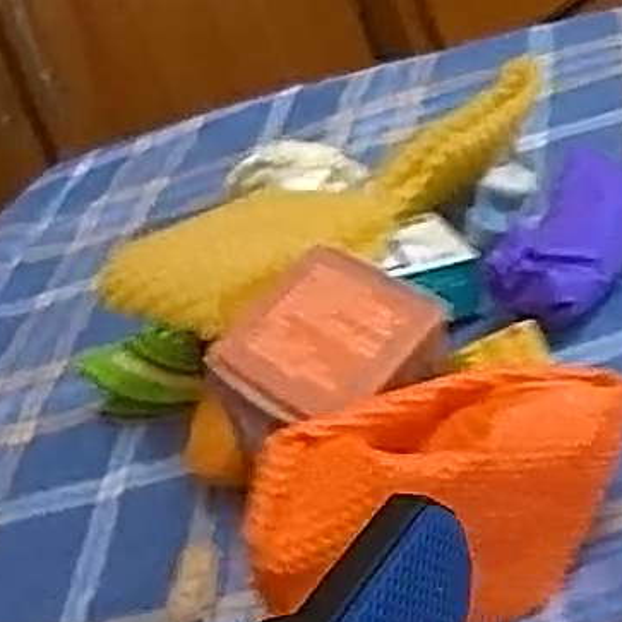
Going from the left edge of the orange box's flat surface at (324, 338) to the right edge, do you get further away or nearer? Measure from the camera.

Nearer

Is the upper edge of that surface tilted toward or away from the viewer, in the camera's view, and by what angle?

Away from the viewer by 40°

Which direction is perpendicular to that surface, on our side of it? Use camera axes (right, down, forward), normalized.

x=-0.12, y=-0.66, z=-0.74

